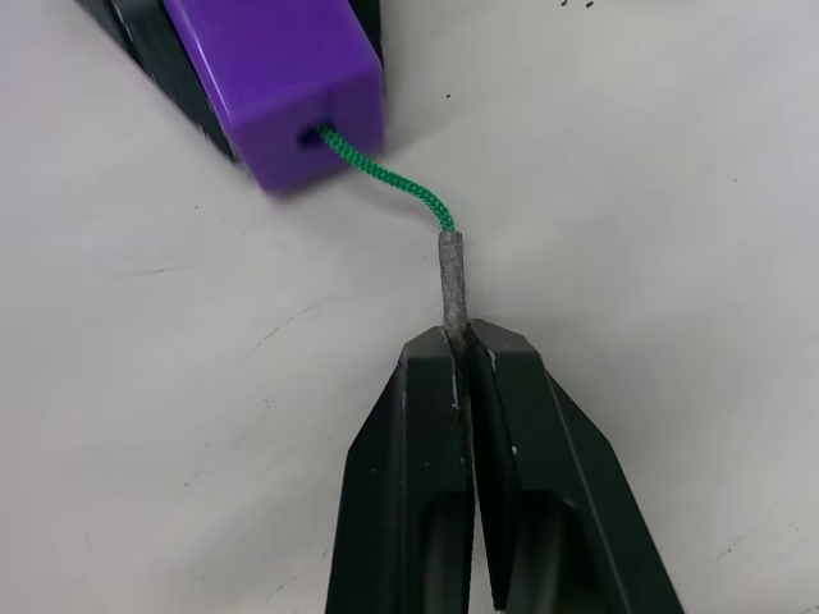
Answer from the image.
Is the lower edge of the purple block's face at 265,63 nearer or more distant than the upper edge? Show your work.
Normal (right, down, forward): x=0.05, y=-0.15, z=-0.99
Result: Nearer

